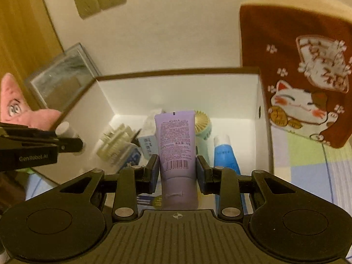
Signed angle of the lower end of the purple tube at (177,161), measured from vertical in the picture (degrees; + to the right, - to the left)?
6
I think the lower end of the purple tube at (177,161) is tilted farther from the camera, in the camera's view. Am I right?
no
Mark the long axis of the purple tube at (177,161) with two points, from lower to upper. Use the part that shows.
(182,210) and (172,112)
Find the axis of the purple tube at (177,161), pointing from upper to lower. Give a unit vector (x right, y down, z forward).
x=0.09, y=0.94, z=-0.34
